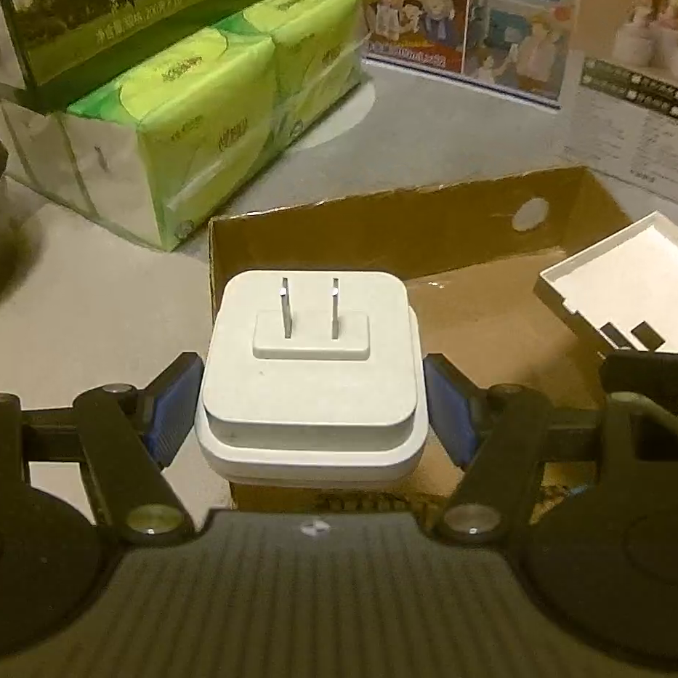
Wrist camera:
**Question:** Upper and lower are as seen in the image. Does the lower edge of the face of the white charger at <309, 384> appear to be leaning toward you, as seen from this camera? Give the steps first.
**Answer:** Normal (right, down, forward): [0.01, -0.62, -0.78]
Result: yes

